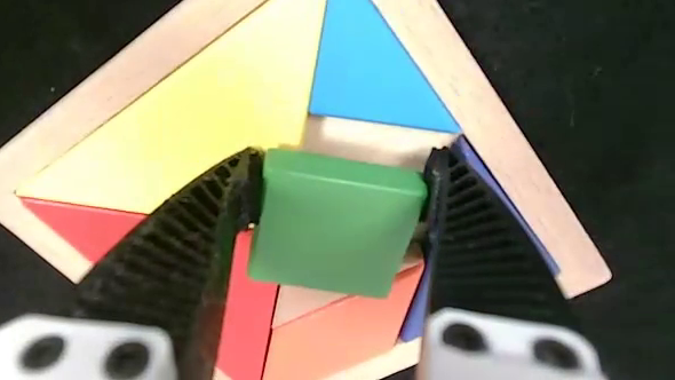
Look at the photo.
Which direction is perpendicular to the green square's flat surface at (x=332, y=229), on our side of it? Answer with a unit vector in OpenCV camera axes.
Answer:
(0.03, 0.60, -0.80)
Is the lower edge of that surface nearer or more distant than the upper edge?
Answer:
more distant
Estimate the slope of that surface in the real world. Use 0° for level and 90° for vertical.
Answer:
4 degrees
